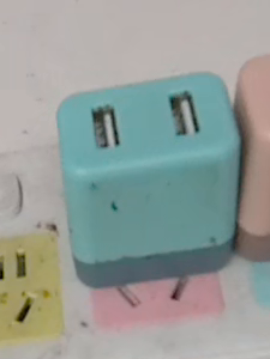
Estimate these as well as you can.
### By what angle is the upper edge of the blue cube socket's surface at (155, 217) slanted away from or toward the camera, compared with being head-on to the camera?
51 degrees toward the camera

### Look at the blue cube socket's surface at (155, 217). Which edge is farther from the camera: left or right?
the right edge

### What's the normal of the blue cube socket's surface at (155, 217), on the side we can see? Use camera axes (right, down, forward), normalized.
[0.14, 0.74, -0.66]

